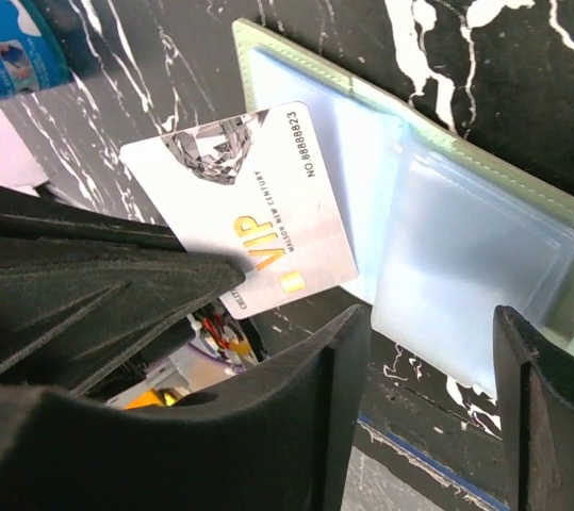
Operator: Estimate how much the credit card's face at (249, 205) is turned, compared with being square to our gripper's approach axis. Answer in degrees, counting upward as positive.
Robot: 4
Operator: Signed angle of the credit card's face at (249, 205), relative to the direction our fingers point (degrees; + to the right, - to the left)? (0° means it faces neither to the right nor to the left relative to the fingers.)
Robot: 24
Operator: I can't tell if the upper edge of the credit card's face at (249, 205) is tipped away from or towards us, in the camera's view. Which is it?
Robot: towards us
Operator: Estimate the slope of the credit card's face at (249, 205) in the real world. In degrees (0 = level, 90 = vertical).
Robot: 60 deg
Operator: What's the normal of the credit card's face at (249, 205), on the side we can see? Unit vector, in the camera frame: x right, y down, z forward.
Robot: [0.18, 0.64, -0.74]
